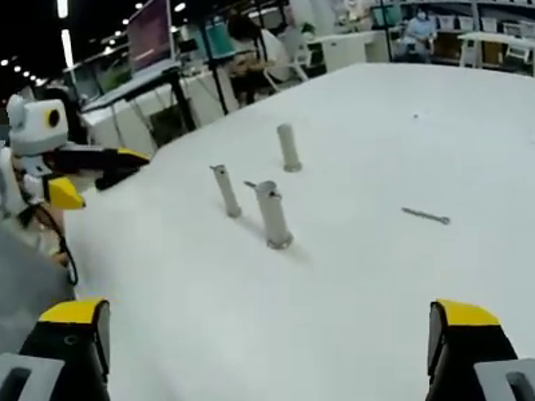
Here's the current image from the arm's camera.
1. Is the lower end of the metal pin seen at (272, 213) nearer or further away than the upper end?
further away
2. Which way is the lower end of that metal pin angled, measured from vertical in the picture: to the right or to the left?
right
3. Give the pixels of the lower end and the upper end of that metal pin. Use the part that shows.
(281, 248) and (263, 177)
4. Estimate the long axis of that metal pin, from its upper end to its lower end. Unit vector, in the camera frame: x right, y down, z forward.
x=0.22, y=0.82, z=0.52
